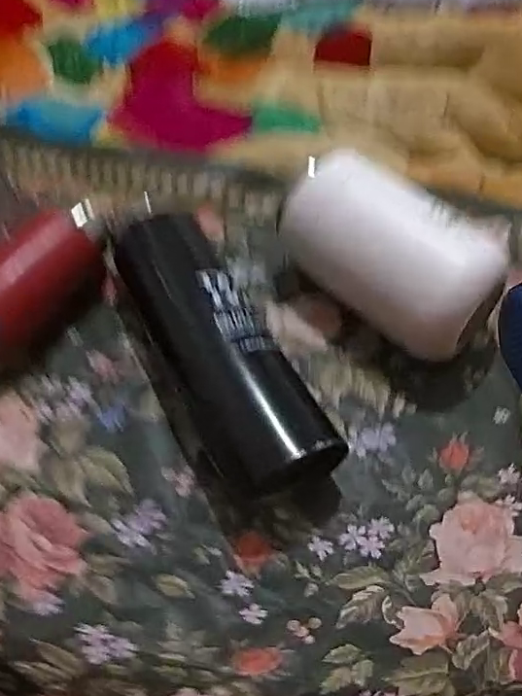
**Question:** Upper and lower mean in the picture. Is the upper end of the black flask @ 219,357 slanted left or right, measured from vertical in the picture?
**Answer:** Left

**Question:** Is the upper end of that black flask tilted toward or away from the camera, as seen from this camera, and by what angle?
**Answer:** Away from the camera by 30°

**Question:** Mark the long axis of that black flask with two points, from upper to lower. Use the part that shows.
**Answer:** 142,217 and 300,493

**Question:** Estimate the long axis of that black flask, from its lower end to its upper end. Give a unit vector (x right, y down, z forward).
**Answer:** (-0.47, -0.76, 0.46)

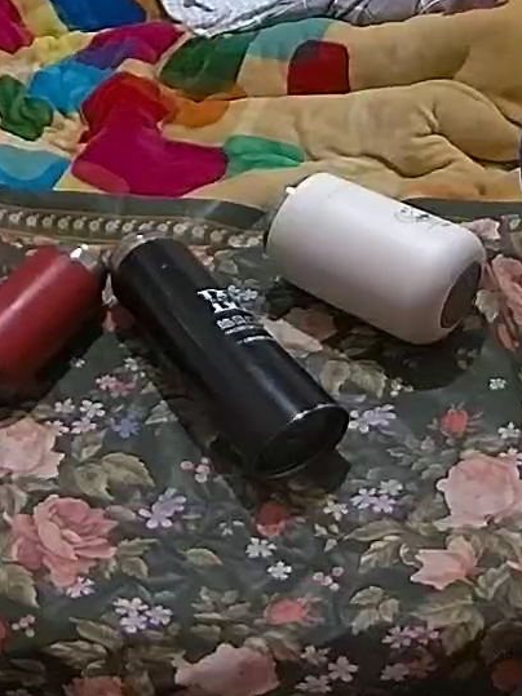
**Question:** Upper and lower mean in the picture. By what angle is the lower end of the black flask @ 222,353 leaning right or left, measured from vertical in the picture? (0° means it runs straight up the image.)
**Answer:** Right by 40°

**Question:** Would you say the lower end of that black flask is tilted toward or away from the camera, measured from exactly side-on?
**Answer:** Toward the camera

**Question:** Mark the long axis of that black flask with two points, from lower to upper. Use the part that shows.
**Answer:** 315,461 and 132,240

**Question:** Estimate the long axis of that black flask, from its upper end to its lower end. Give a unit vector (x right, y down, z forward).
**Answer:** (0.53, 0.64, -0.56)

